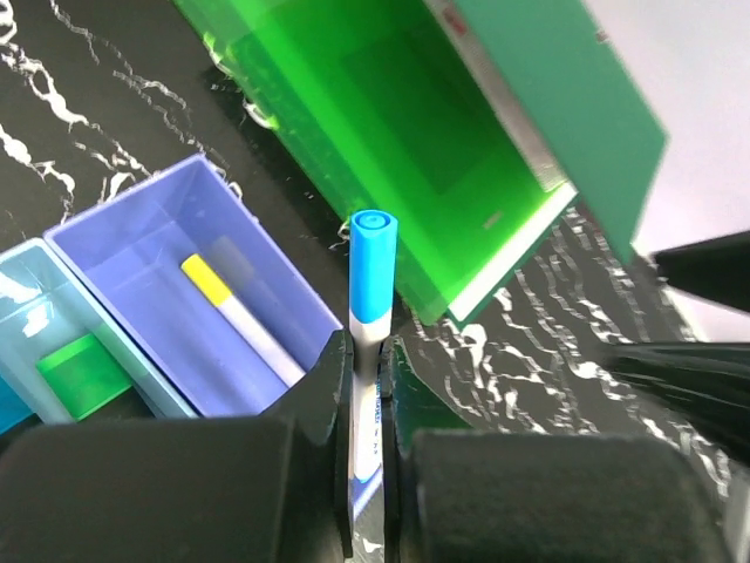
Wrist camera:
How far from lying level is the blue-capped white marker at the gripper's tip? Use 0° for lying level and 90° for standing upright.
45 degrees.
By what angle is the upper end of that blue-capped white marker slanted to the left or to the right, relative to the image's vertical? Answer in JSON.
{"direction": "right", "degrees": 2}
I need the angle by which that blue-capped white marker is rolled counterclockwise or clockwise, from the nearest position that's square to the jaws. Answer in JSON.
{"direction": "CW", "degrees": 1}
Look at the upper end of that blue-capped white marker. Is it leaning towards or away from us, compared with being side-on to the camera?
Towards.
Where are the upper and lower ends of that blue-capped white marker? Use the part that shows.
x=374, y=210 and x=364, y=481
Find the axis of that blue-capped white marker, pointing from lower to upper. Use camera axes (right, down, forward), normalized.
(0.03, -0.79, -0.61)
